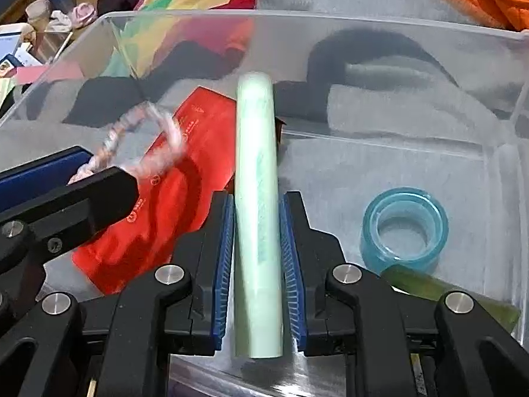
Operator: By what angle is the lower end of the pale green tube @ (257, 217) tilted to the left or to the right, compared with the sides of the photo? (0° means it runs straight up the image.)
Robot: To the right by 2 degrees
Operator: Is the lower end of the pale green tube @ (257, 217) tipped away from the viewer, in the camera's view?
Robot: No
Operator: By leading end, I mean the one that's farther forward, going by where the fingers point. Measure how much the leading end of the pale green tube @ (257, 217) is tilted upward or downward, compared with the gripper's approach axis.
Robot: Upward by 43 degrees
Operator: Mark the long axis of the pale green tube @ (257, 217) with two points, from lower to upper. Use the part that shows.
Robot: (261, 359) and (253, 73)
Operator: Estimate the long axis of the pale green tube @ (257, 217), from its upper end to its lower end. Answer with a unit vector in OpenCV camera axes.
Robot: (0.04, 0.94, -0.33)
